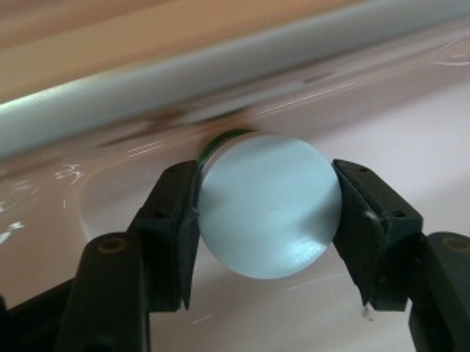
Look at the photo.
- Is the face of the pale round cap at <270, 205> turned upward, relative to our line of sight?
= no
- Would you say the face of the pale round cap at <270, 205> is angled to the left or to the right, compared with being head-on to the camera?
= right
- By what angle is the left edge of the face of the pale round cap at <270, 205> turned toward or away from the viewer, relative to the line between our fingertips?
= toward by 5°
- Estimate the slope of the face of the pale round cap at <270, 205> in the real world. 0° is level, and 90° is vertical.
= 4°
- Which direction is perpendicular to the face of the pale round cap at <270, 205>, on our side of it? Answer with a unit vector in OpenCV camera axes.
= (0.08, 0.10, -0.99)
